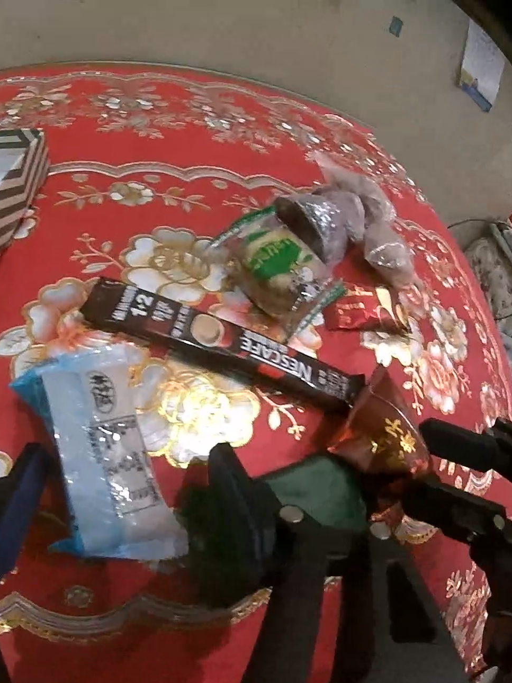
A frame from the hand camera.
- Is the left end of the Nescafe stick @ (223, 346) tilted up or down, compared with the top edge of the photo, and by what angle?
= up by 22°
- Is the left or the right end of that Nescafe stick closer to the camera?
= left
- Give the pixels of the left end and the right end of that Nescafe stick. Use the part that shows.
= (84, 294) and (358, 403)
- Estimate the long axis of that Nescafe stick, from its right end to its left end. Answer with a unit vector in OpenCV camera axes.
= (-0.90, -0.36, -0.24)
